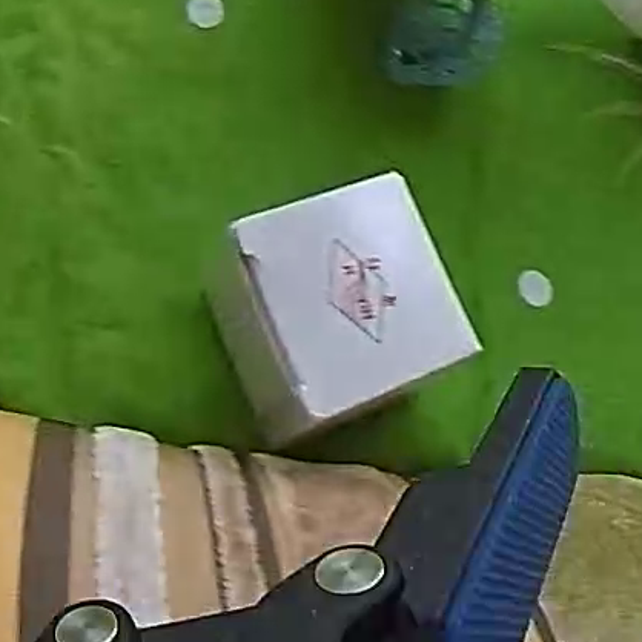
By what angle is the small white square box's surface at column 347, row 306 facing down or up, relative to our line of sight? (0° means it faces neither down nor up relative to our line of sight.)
up by 19°
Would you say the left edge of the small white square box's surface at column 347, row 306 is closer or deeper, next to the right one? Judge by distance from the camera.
closer
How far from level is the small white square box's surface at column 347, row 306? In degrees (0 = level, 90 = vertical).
3°
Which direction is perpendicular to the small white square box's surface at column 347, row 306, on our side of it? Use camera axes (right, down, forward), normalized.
[0.29, -0.29, -0.91]
